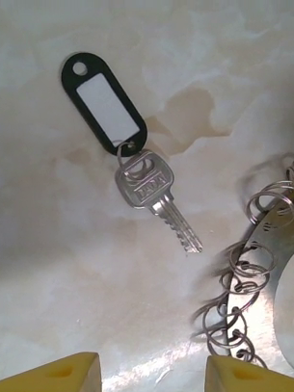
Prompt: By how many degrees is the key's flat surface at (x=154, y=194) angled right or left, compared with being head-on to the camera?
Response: 18 deg right

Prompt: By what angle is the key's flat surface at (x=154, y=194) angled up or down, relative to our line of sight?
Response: 2 deg up

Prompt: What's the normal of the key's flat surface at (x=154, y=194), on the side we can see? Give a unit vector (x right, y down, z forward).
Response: [0.29, -0.03, -0.96]

